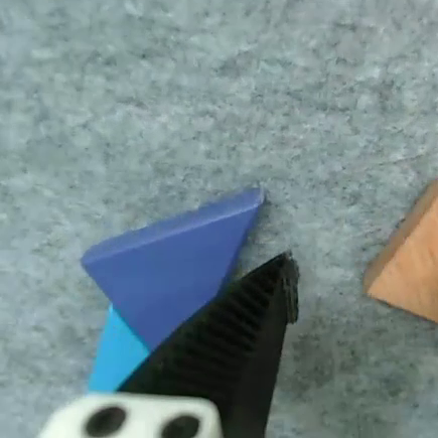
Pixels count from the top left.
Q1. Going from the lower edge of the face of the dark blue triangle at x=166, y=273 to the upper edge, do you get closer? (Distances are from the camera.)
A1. Yes

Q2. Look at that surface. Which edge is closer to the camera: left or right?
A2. Right

